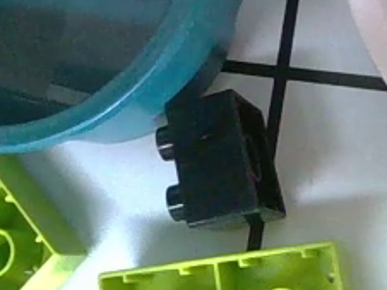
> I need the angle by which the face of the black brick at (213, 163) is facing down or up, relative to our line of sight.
7 deg up
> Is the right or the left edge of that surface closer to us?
Right
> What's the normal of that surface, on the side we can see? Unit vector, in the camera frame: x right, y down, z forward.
[-0.37, -0.13, -0.92]
